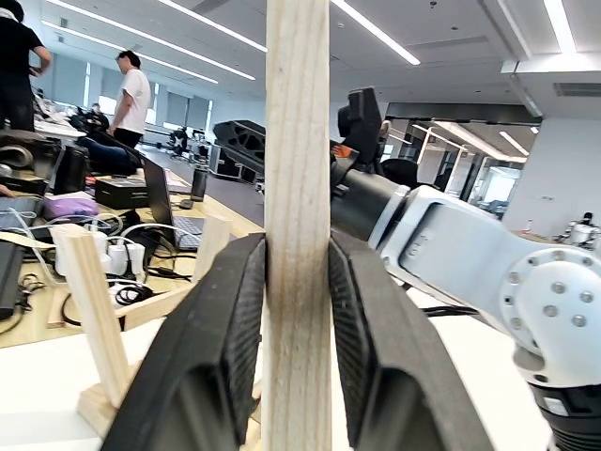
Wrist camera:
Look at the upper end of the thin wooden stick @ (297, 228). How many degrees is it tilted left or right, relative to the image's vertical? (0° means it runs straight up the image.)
0 degrees.

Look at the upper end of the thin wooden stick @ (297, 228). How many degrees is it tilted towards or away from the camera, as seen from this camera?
3 degrees towards the camera.

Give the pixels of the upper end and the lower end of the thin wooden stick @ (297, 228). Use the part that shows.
(295, 0) and (298, 450)

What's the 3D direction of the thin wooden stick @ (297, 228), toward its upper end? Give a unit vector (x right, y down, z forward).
(-0.01, -1.00, -0.02)

